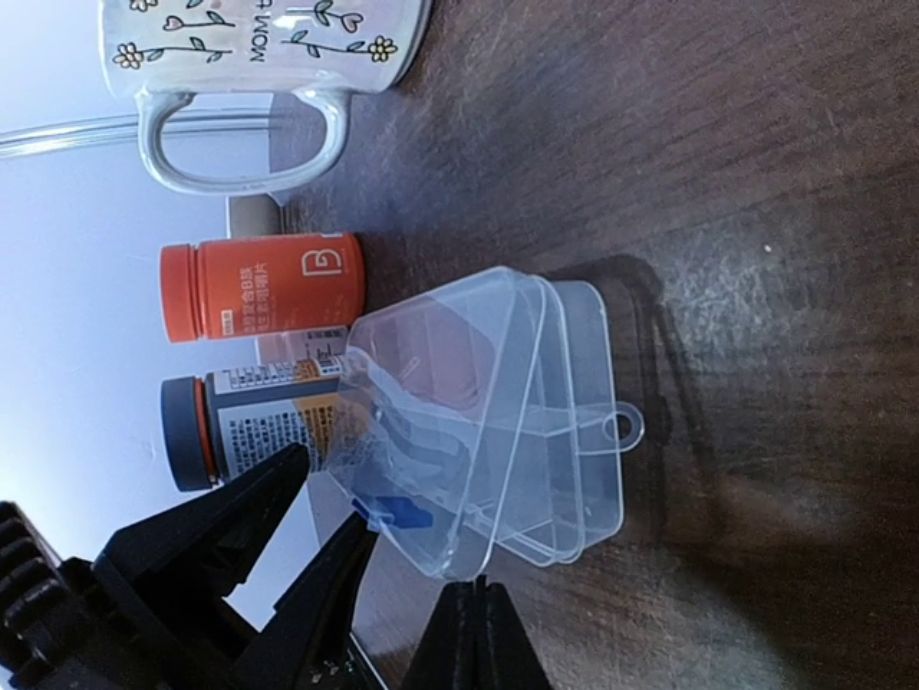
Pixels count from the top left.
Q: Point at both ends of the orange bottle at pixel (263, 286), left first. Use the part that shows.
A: (161, 297) and (364, 278)
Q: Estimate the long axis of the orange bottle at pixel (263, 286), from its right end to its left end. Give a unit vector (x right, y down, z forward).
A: [-0.89, 0.12, -0.45]
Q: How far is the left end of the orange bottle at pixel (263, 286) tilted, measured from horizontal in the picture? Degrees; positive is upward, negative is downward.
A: -5
